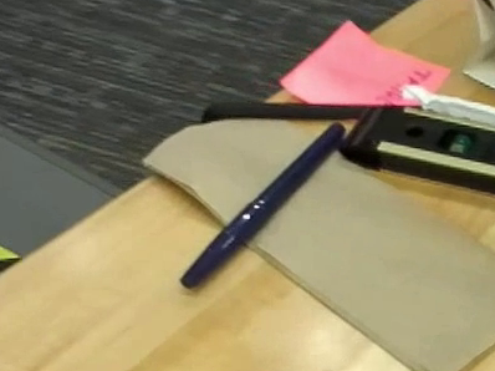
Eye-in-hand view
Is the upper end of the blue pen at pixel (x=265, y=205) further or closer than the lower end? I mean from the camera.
Further.
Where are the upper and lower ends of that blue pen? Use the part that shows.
(x=343, y=127) and (x=184, y=287)
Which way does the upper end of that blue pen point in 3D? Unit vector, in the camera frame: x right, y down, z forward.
x=0.58, y=-0.59, z=0.56
